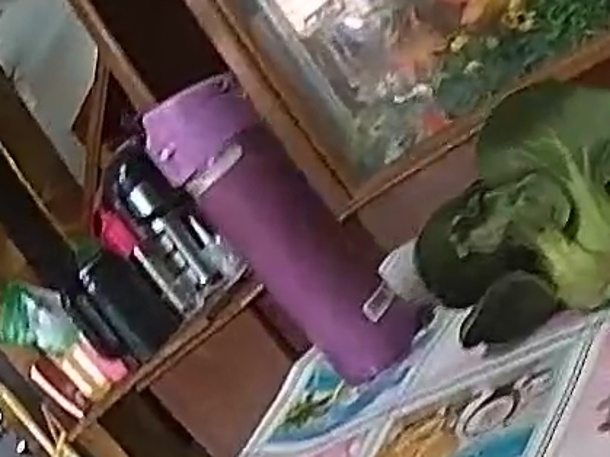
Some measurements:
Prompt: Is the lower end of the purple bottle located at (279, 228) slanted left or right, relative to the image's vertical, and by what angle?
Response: right by 39 deg

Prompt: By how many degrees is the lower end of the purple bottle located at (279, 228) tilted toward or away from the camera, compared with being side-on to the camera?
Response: away by 4 deg

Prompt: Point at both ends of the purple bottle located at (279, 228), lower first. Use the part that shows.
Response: (394, 365) and (172, 88)

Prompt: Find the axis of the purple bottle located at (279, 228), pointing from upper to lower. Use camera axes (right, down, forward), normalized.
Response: x=0.65, y=0.76, z=0.09

